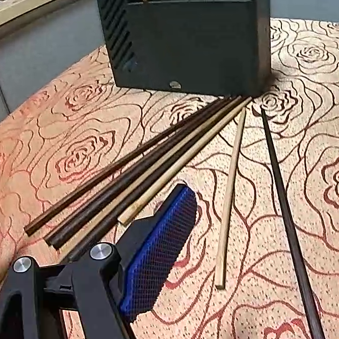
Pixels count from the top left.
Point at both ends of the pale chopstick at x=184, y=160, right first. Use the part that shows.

x=249, y=98 and x=121, y=223

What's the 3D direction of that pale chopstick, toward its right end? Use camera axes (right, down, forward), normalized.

(0.65, -0.61, 0.45)

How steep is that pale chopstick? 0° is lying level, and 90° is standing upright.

0 deg

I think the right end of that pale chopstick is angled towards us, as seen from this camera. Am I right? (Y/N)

N

